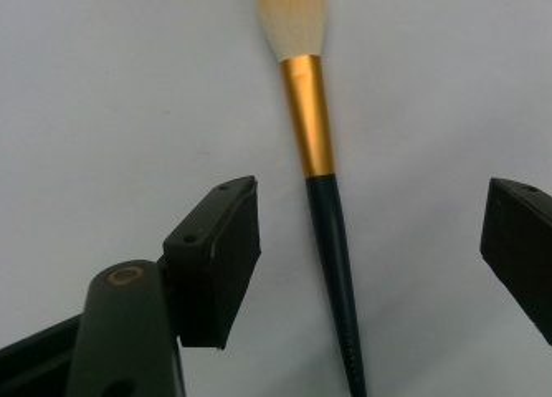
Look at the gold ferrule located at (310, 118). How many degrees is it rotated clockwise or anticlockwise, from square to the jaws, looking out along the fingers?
11° anticlockwise

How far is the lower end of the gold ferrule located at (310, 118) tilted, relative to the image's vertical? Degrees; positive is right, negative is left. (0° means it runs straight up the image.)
11

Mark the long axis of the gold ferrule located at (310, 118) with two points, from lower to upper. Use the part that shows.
(321, 175) and (298, 56)

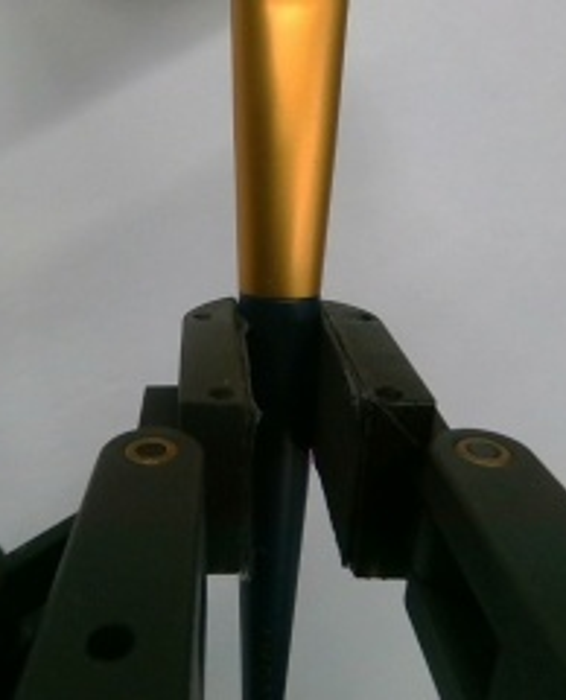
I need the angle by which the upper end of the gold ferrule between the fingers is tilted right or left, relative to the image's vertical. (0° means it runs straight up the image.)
1° right

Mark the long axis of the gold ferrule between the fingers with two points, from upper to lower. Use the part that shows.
(287, 0) and (280, 296)

